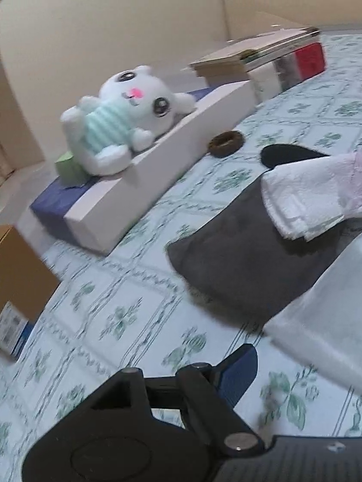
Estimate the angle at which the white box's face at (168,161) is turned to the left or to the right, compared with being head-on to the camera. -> right by 34°
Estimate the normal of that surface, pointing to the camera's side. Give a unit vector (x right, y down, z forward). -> x=0.59, y=0.05, z=-0.81
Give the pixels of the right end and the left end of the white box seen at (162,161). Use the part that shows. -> (254,88) and (82,247)
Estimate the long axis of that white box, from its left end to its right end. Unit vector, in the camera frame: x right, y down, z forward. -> x=0.59, y=-0.72, z=0.38
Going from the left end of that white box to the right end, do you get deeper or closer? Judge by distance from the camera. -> deeper
